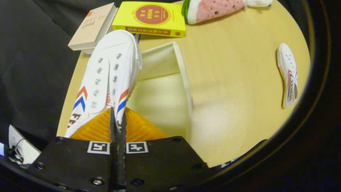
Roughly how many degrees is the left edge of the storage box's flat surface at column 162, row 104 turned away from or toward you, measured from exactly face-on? Away by 11 deg.
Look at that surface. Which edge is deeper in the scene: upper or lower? Upper.
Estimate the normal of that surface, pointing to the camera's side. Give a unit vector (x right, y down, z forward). (-0.13, -0.27, -0.95)
